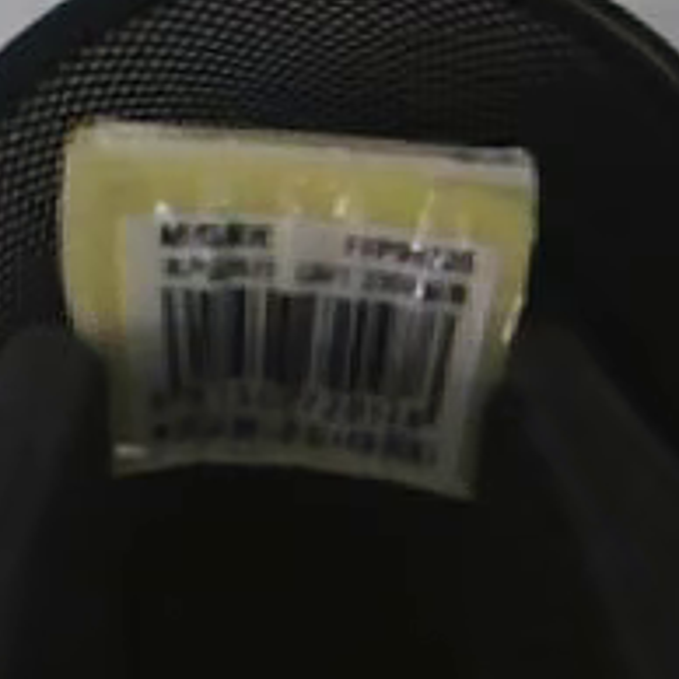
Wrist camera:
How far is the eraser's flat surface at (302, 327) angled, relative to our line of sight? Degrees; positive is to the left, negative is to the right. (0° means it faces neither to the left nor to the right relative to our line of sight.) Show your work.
Normal (right, down, forward): [-0.10, 0.43, -0.90]
Result: 7
